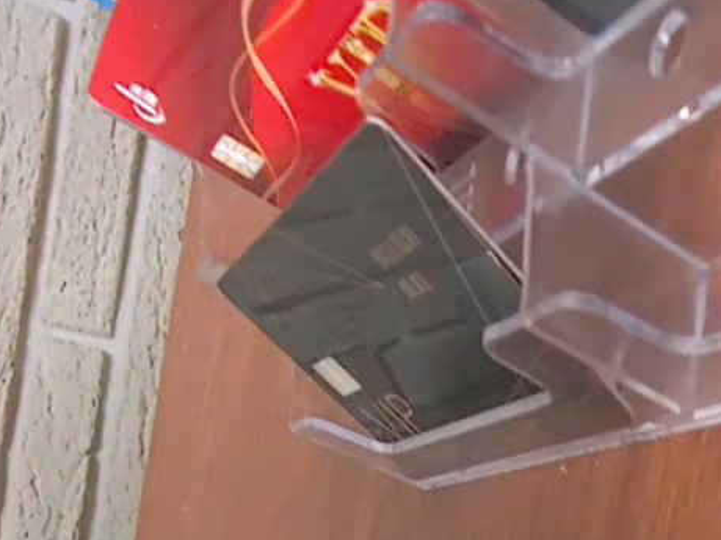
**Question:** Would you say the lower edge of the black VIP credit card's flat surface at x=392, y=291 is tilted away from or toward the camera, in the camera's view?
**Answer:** away from the camera

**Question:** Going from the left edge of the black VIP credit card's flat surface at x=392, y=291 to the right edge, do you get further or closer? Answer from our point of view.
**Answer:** closer

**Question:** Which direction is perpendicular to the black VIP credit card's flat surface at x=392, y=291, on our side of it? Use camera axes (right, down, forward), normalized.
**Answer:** [-0.59, 0.68, -0.43]

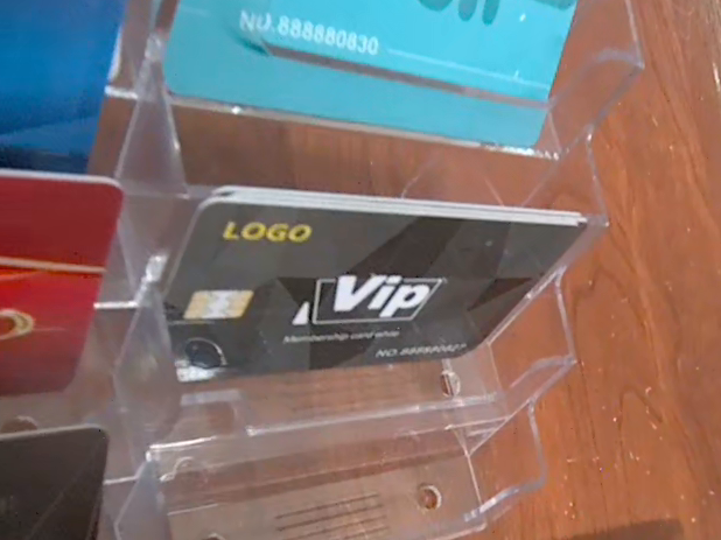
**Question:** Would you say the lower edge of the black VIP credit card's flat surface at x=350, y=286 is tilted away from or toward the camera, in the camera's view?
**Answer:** away from the camera

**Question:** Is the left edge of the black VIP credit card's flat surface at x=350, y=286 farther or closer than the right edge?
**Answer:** closer

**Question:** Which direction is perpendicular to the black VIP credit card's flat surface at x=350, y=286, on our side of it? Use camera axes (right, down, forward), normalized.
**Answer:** [0.32, 0.81, -0.49]

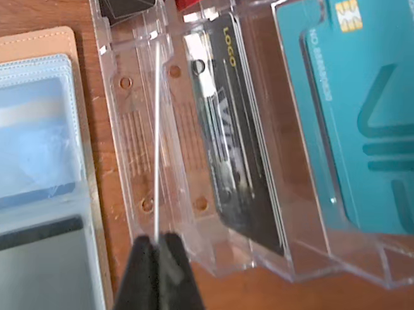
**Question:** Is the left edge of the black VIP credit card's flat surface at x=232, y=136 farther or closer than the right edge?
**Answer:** farther

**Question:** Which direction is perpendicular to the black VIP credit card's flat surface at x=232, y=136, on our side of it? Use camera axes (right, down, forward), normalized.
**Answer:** [-0.89, 0.25, -0.38]

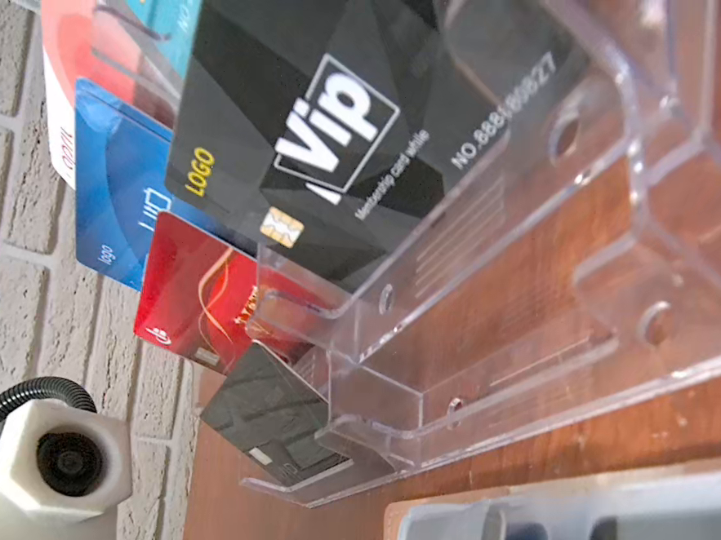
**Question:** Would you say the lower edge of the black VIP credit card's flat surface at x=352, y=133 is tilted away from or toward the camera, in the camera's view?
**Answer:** away from the camera

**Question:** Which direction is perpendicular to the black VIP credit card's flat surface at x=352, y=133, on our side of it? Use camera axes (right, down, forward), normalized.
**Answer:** [-0.25, 0.79, -0.56]

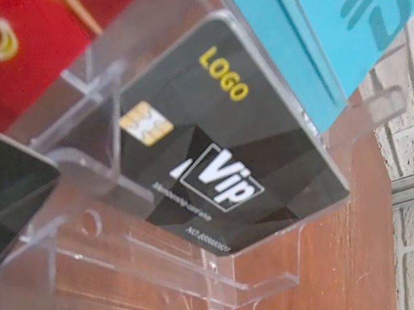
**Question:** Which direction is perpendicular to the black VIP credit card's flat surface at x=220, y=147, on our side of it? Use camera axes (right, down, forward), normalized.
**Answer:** [0.21, 0.80, -0.56]

